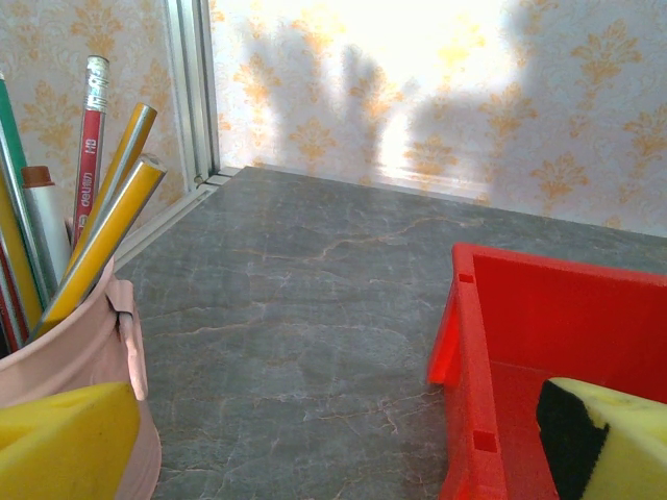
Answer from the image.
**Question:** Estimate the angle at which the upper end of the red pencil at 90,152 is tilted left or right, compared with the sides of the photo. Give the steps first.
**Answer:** Ends: upper 101,56; lower 80,242
Result: right by 6 degrees

